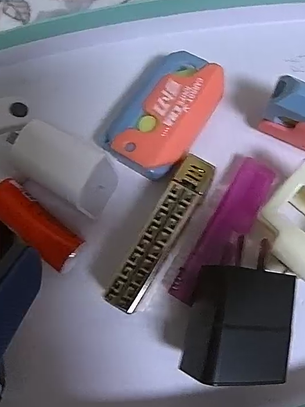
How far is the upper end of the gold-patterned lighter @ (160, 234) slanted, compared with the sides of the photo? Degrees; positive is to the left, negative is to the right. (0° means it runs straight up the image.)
-30
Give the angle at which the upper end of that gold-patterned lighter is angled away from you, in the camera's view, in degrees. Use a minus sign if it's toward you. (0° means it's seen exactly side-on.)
5
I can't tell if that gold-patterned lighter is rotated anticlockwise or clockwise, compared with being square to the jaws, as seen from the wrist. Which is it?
clockwise
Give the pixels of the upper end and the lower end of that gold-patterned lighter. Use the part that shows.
(203, 159) and (117, 307)
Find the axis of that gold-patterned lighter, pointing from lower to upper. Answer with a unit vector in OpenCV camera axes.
(0.51, -0.85, 0.14)
